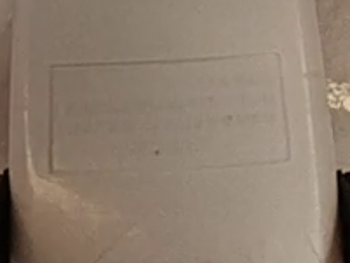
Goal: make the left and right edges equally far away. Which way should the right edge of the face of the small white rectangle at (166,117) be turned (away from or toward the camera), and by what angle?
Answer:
turn it away from the camera by 4°
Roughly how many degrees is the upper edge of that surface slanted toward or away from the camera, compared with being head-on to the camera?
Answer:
away from the camera by 12°
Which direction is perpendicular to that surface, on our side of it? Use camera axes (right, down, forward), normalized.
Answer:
x=-0.05, y=-0.18, z=-0.98
